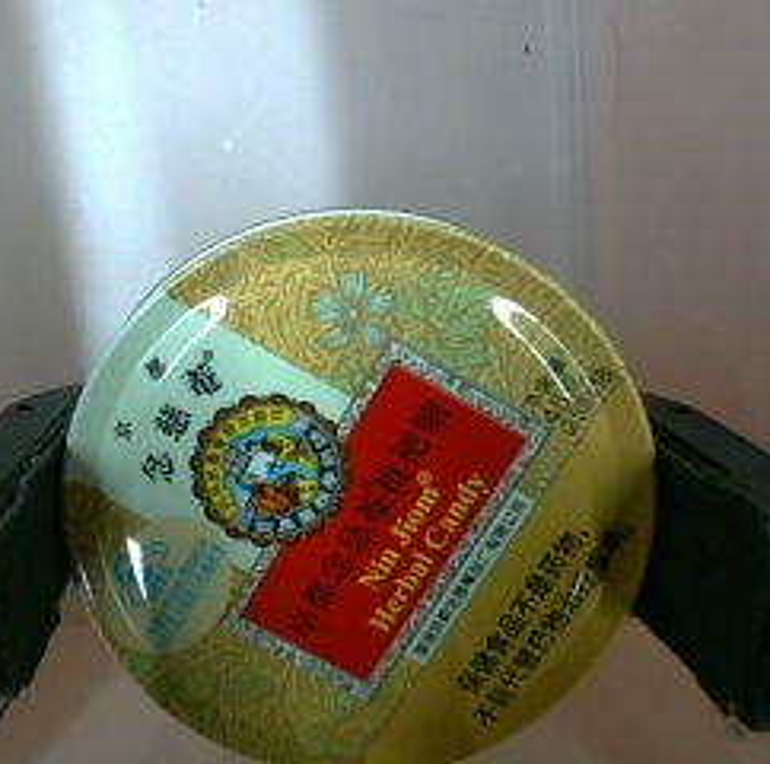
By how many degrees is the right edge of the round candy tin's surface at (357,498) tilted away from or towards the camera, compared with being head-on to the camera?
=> away by 5°
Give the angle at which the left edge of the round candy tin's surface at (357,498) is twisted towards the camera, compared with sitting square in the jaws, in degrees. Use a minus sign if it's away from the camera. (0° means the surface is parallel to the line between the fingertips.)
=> -2
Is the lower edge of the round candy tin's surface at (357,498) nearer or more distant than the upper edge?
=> more distant
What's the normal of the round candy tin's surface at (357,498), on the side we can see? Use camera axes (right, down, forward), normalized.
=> x=0.13, y=0.17, z=-0.98
